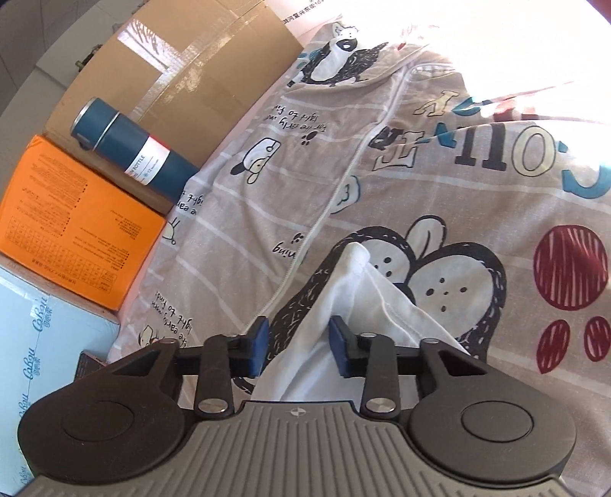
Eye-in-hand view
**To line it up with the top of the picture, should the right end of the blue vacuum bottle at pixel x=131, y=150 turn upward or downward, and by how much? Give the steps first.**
Ends: right x=185, y=189; left x=78, y=113
Result: Turn it 35° up.

